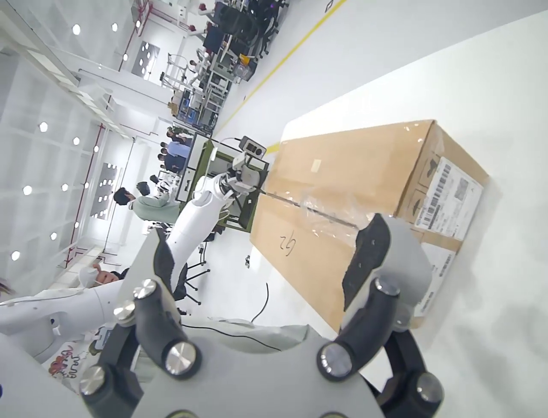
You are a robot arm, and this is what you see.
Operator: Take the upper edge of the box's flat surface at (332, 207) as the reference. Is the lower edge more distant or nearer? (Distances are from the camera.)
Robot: Nearer
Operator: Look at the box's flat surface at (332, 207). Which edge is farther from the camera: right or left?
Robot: Left
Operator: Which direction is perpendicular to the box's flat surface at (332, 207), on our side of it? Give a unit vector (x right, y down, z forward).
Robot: x=-0.85, y=-0.22, z=-0.48
